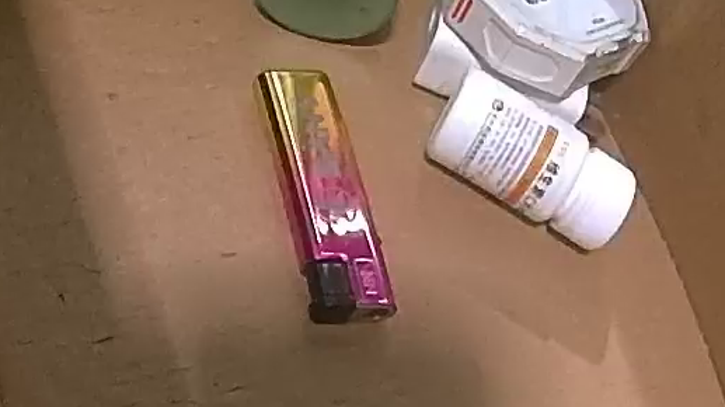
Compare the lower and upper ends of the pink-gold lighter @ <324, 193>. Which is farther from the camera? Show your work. Ends: upper <285, 66>; lower <358, 322>
Axis, lower to upper (right, down, forward): x=-0.21, y=-0.84, z=0.51
Result: the upper end
